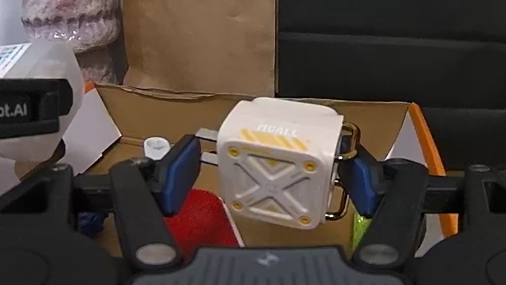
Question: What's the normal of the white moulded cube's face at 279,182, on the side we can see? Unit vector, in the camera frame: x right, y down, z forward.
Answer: x=-0.33, y=0.50, z=-0.80

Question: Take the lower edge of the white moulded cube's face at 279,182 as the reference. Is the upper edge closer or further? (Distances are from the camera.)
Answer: closer

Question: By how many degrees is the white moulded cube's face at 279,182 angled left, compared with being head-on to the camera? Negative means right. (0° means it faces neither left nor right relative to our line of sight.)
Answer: 20

